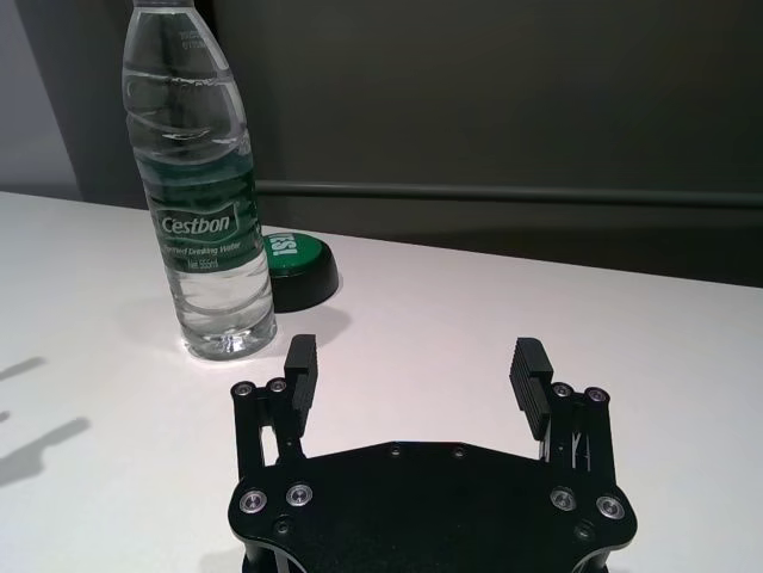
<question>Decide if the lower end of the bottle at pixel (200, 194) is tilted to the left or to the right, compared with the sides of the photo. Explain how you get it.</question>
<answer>Ends: lower (232, 357); upper (163, 0)
Result: right</answer>
